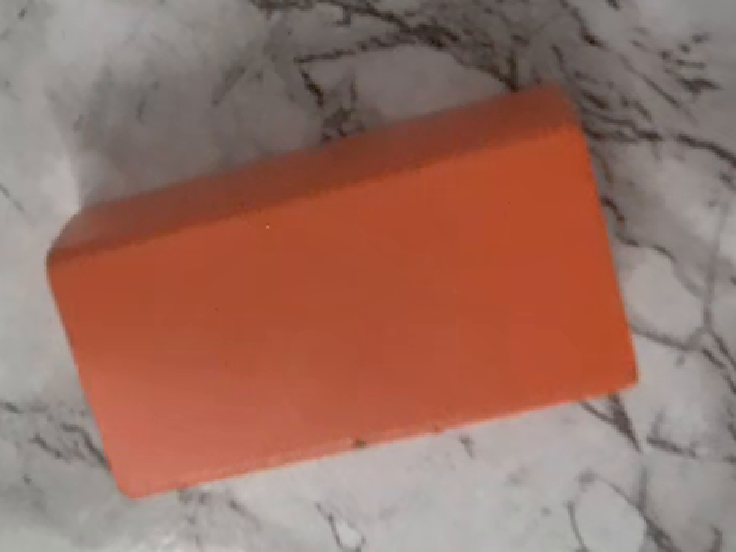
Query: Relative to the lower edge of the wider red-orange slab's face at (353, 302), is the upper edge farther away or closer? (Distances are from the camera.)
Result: closer
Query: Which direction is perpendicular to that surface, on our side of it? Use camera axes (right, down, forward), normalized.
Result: x=-0.01, y=0.41, z=-0.91
